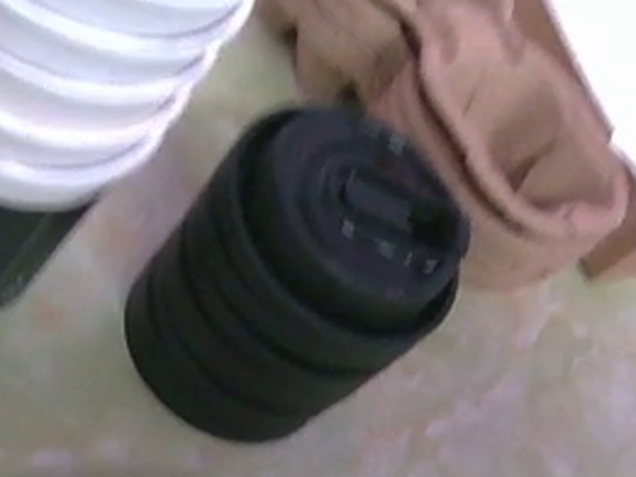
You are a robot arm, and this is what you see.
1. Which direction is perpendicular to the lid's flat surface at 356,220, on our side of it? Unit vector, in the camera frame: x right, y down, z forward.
x=0.48, y=-0.50, z=-0.72
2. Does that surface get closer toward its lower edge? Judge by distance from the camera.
yes
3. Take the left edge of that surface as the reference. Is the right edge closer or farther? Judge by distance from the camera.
farther
